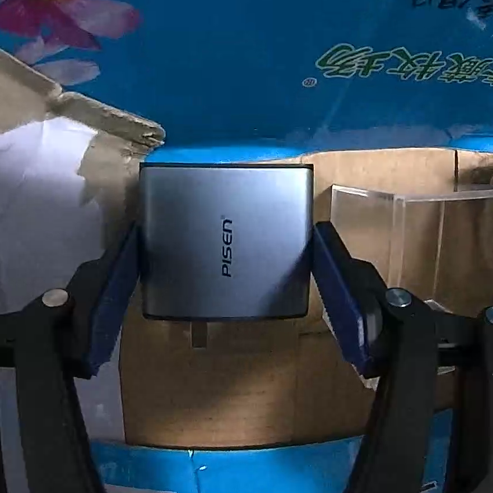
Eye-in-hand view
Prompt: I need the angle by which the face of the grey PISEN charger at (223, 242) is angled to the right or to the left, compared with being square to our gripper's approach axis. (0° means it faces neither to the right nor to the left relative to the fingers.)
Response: Right by 1 degree.

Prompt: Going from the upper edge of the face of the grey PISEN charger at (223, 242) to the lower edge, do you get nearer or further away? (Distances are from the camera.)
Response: Further away.

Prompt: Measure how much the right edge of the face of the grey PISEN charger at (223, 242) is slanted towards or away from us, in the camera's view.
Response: Away by 2 degrees.

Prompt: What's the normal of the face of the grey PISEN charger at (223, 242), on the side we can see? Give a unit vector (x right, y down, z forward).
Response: (0.10, 0.19, -0.98)

